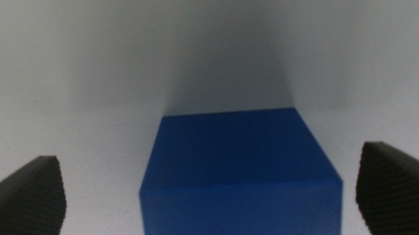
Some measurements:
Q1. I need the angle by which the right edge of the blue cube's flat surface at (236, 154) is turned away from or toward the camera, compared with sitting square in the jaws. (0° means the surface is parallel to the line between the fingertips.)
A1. 1° toward the camera

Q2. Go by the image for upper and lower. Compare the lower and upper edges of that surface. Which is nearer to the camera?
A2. the lower edge

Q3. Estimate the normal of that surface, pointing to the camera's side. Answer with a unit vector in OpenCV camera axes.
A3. [-0.05, -0.91, -0.41]

